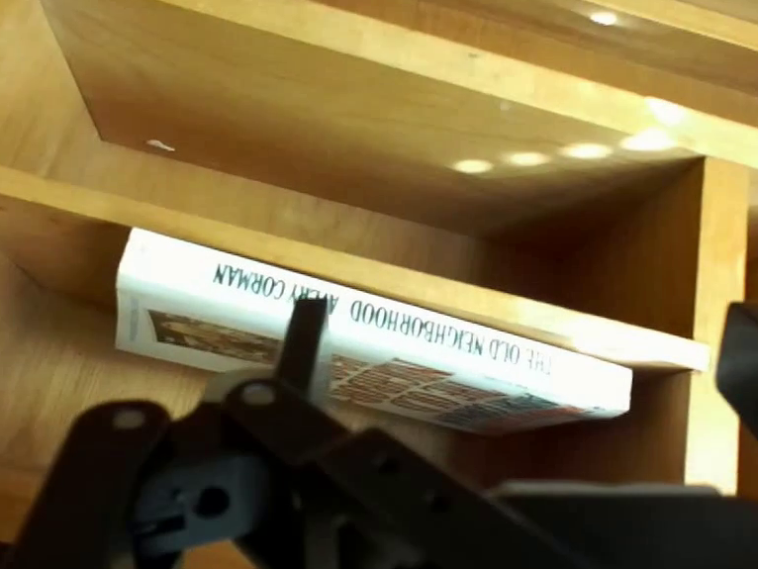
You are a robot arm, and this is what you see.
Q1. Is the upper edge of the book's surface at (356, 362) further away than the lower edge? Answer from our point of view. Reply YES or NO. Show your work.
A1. Normal (right, down, forward): x=-0.19, y=0.92, z=-0.35
Result: NO

